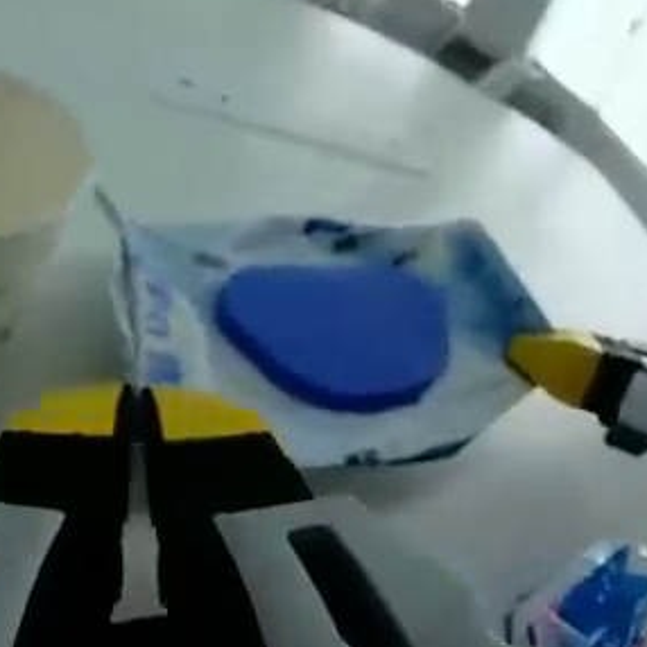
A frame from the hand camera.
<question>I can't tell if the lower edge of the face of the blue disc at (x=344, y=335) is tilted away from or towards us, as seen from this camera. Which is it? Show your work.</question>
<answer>Normal (right, down, forward): [0.40, -0.66, -0.64]
Result: towards us</answer>
